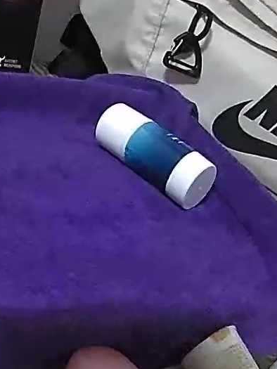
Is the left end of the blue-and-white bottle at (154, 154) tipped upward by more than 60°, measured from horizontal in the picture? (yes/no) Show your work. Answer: Ends: left (99, 116); right (206, 196)
Result: No.
